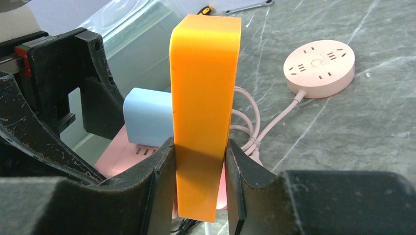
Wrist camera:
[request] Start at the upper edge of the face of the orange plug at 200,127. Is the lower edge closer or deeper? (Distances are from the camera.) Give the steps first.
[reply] Normal (right, down, forward): (-0.10, 0.58, -0.81)
Result: Deeper.
